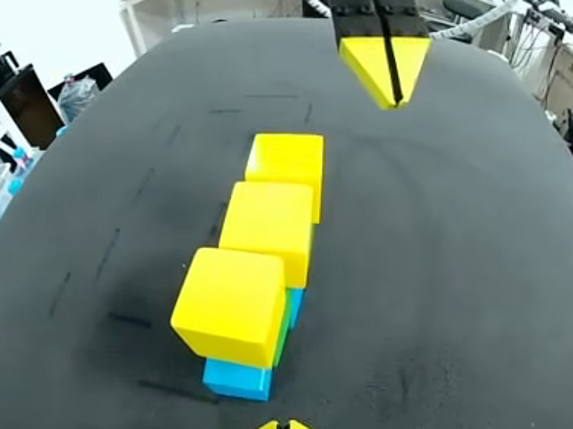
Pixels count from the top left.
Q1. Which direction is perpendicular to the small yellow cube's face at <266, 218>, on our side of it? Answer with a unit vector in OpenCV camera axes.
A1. x=-0.05, y=-0.61, z=-0.79

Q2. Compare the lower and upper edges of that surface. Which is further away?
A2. upper

